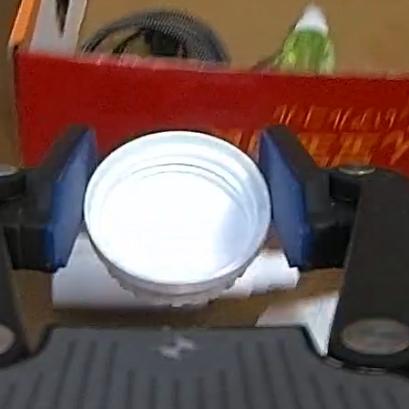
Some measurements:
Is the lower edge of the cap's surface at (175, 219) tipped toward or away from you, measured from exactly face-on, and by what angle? 24° toward
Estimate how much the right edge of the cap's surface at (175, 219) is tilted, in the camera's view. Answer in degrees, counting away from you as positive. -2
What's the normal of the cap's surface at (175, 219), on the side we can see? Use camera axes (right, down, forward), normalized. (0.01, -0.43, -0.90)
